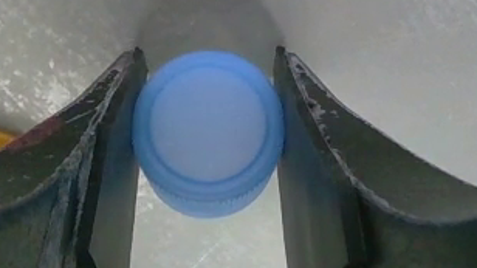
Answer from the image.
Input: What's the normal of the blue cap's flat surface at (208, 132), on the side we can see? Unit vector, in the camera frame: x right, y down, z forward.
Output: (0.04, 0.02, -1.00)
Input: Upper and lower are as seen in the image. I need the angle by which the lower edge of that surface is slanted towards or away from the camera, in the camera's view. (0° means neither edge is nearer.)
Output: 1 degree away from the camera
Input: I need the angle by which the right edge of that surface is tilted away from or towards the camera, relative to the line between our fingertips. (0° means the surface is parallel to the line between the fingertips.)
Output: 0 degrees
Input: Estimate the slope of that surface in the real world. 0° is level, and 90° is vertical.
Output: 33 degrees
